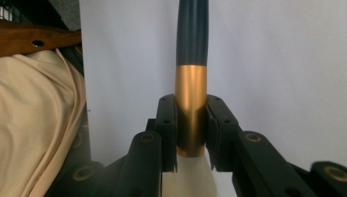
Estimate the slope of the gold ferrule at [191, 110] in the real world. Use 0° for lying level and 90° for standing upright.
16°
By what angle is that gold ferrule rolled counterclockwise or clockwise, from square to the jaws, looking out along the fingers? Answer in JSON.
{"direction": "CCW", "degrees": 1}
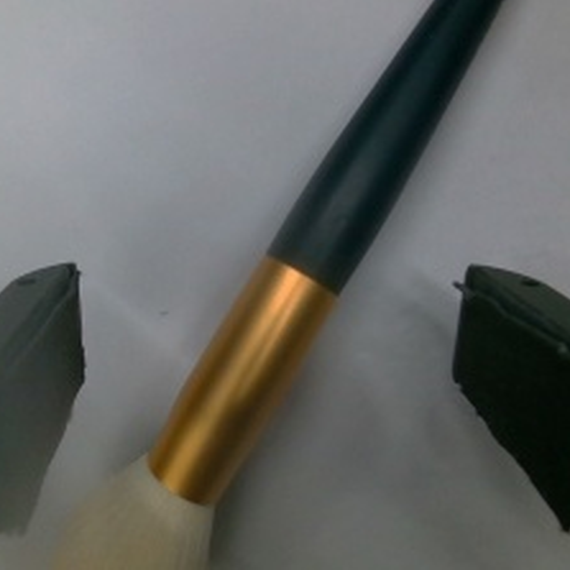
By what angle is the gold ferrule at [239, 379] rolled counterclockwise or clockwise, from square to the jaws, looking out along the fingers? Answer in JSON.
{"direction": "CW", "degrees": 32}
